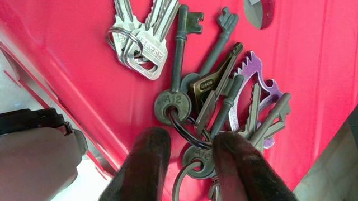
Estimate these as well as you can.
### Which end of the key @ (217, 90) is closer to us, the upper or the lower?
Lower

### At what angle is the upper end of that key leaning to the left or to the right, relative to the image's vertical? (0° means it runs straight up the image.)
Right by 27 degrees

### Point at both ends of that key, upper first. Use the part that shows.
(241, 43) and (195, 134)

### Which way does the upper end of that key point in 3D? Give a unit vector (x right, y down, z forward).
(0.45, -0.79, 0.41)

